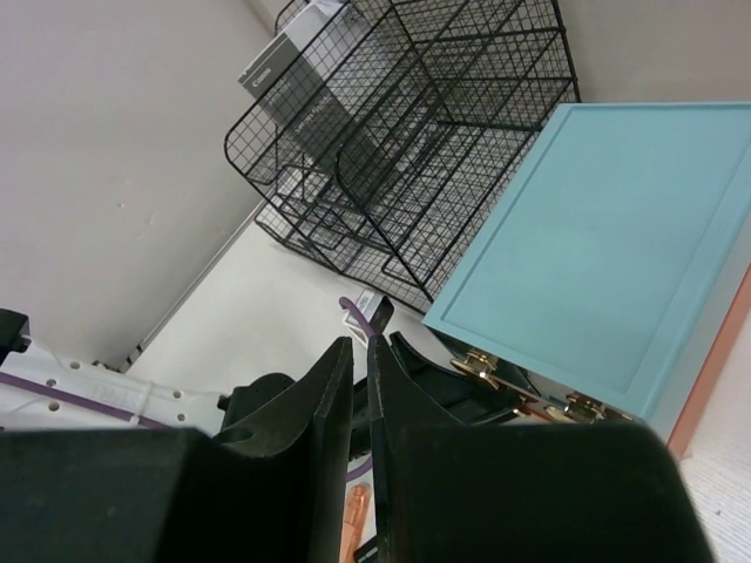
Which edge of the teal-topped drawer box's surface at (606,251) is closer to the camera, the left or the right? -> right
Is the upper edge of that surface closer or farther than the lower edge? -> farther
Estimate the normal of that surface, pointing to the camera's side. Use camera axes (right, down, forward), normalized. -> x=-0.53, y=-0.53, z=-0.66
